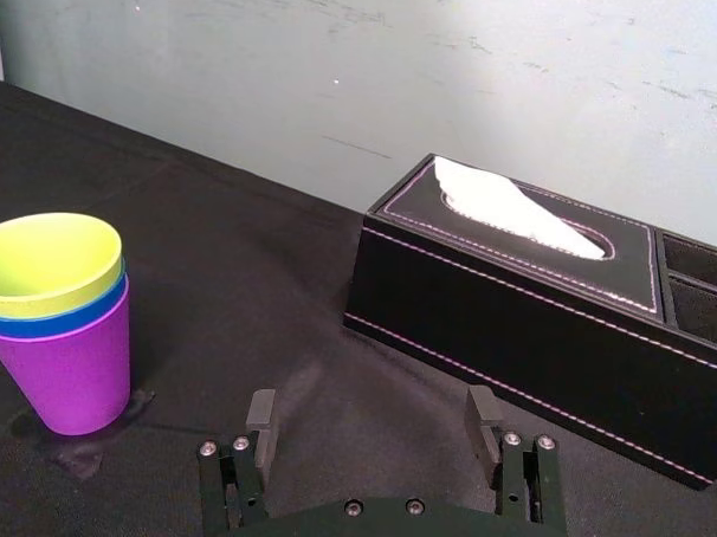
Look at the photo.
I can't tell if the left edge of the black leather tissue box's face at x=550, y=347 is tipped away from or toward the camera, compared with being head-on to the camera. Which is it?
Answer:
Away from the camera.
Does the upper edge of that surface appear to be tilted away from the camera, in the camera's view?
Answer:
No.
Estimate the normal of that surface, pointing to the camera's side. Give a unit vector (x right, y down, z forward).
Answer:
x=-0.44, y=0.48, z=-0.76
